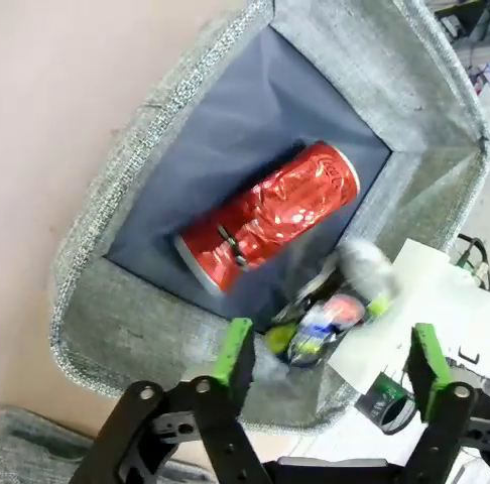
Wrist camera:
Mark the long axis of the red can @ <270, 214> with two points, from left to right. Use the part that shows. <191, 269> and <349, 161>
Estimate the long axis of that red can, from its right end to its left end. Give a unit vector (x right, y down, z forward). (-0.82, 0.57, -0.01)
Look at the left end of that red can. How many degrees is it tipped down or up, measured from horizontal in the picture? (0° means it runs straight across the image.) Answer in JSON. {"direction": "down", "degrees": 34}
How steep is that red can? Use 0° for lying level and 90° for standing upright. 9 deg
